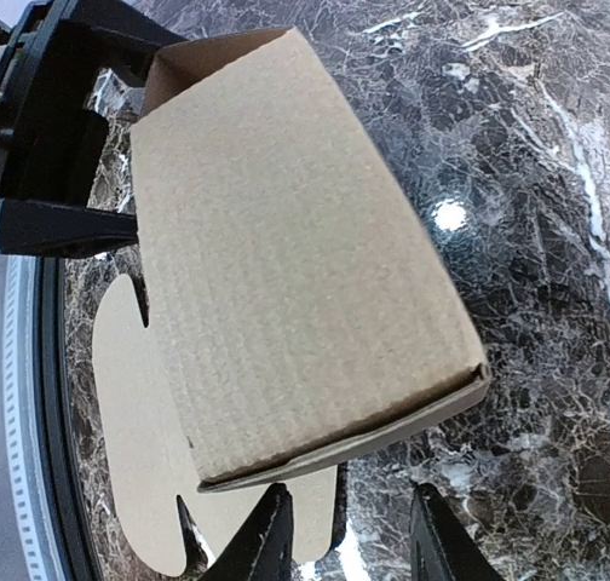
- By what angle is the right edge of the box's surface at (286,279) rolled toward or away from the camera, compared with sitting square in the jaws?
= toward the camera by 13 degrees
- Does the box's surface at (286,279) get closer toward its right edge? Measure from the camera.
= yes
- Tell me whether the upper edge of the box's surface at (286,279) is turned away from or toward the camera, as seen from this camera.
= away from the camera
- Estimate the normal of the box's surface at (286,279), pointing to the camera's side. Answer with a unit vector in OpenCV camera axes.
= (-0.33, -0.29, -0.90)
